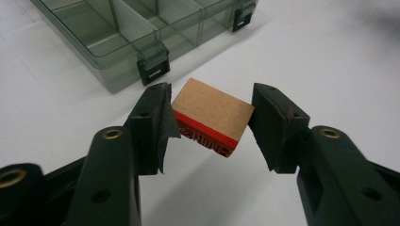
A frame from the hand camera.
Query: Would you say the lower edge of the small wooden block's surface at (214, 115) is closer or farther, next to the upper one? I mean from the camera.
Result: Closer
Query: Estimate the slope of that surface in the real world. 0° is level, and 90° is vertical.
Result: 6°
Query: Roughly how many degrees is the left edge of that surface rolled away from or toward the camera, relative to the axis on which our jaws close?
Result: Toward by 5°
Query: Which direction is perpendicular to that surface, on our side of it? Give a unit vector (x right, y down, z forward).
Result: x=0.08, y=-0.44, z=-0.89
